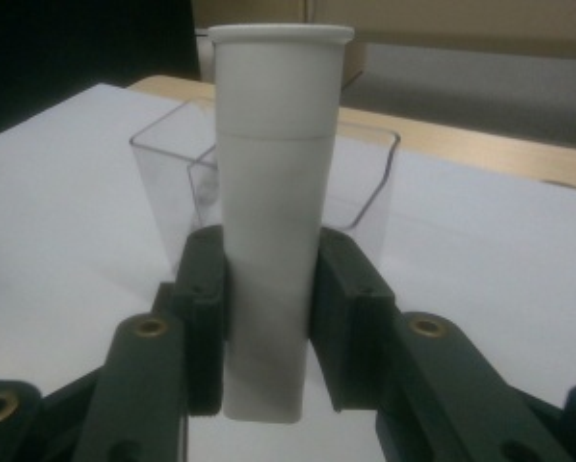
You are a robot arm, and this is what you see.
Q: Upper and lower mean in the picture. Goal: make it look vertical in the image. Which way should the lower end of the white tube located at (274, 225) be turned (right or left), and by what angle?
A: Turn it right by 4°
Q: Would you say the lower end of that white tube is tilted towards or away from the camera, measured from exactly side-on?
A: Away from the camera
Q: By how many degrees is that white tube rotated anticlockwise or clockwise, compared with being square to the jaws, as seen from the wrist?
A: Clockwise by 1°
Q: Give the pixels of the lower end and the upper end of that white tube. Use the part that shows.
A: (260, 421) and (287, 25)
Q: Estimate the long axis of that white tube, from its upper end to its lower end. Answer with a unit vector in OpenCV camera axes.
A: [-0.07, 0.93, 0.37]
